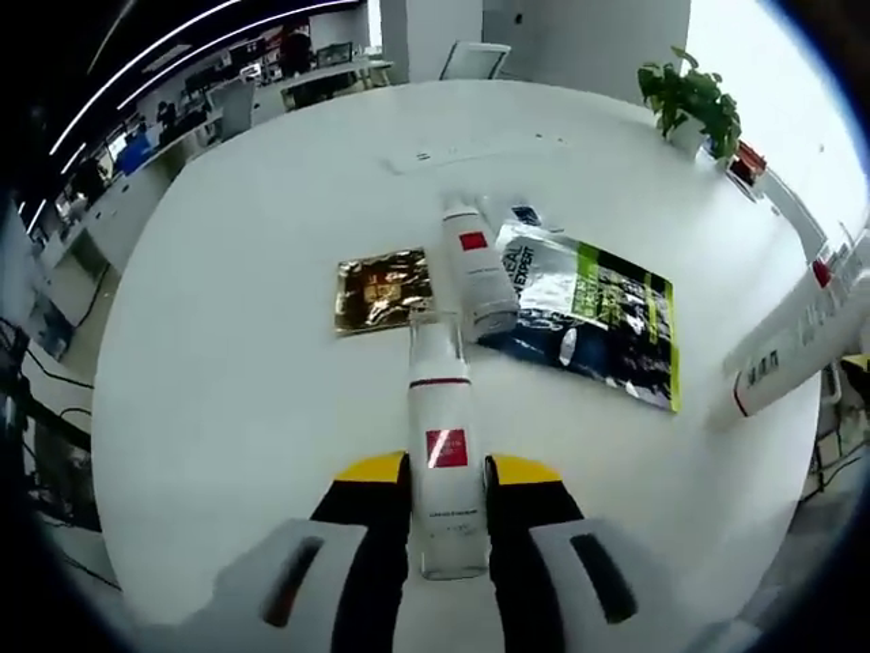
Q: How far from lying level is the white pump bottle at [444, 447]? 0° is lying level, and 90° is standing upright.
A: 2 deg
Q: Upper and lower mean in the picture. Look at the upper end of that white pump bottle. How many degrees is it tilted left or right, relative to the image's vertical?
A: left by 6 deg
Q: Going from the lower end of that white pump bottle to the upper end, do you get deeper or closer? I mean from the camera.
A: deeper
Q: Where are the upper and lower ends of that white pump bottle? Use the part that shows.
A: [431, 312] and [457, 578]
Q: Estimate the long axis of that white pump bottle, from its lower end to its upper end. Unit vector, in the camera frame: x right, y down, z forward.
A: (-0.08, -0.82, 0.57)
